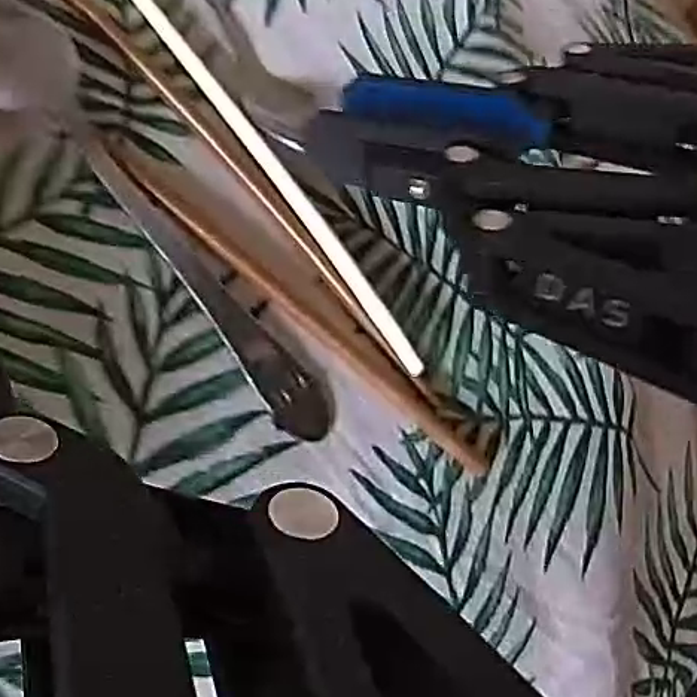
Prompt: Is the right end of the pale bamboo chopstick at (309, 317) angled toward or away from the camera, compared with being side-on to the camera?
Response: away from the camera

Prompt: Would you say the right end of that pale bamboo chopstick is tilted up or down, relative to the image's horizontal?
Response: down

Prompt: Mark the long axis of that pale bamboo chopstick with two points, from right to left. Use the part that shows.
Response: (489, 468) and (122, 167)

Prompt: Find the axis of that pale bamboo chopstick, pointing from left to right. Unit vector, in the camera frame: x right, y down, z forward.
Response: (0.75, 0.60, 0.29)

